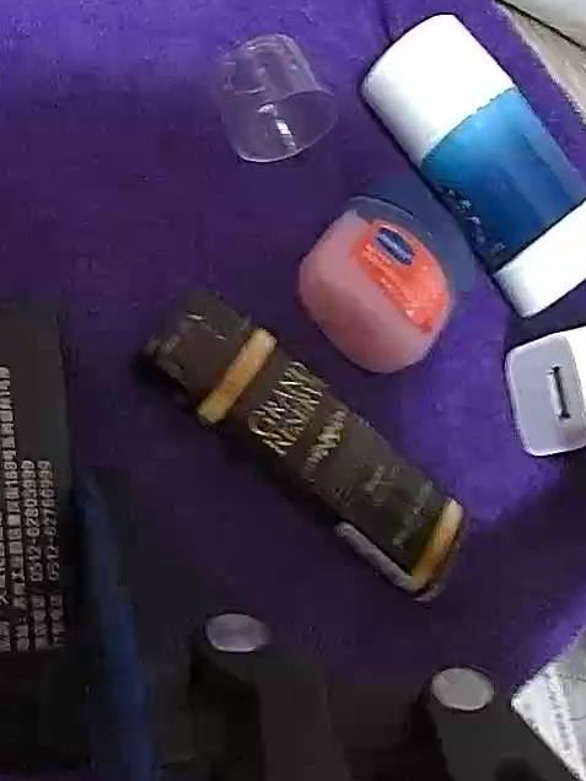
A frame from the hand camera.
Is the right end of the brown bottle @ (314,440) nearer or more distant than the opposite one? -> More distant.
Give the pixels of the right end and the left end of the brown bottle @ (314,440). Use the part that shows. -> (451,572) and (171,311)
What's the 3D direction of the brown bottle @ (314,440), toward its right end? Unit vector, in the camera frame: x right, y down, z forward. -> (0.73, 0.66, 0.19)
